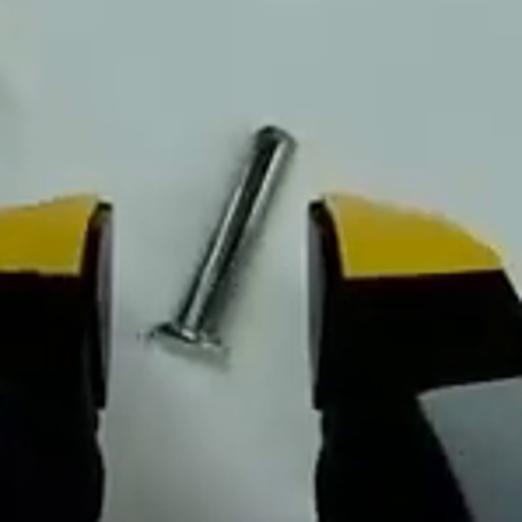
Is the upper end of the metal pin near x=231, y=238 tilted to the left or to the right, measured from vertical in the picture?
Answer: to the right
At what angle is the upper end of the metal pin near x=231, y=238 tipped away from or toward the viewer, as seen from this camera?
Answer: 19° away from the viewer
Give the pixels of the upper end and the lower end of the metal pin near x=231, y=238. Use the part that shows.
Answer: x=277, y=128 and x=183, y=347
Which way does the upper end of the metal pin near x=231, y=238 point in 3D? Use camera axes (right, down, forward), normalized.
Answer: (0.34, -0.89, 0.31)
